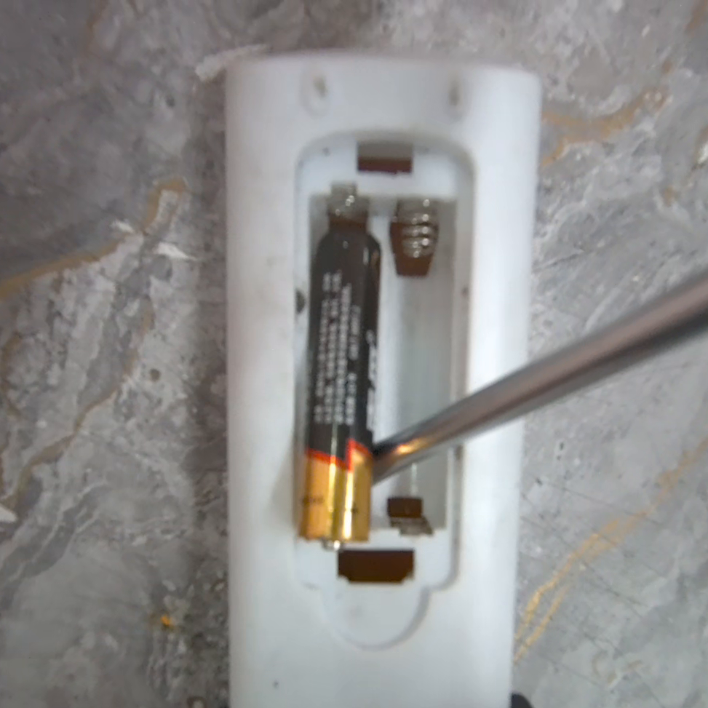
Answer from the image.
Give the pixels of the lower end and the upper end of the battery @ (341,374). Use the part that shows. (332,547) and (352,185)
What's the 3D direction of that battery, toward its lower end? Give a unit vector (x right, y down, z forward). x=-0.06, y=0.97, z=-0.22
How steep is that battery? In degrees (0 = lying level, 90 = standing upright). 9 deg
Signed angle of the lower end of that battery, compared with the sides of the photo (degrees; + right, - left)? -3
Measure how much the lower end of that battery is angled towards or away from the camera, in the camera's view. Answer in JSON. {"direction": "towards", "degrees": 12}
